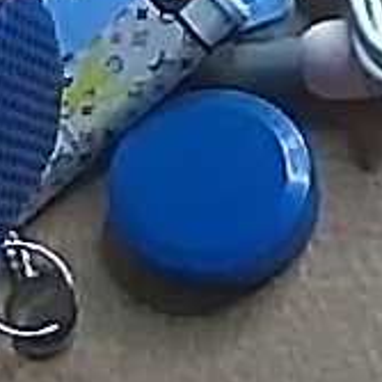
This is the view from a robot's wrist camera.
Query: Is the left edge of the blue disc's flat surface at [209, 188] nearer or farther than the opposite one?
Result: farther
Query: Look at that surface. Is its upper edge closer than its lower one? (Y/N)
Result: N
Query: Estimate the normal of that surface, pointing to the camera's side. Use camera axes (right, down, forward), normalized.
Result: [-0.22, -0.39, -0.89]
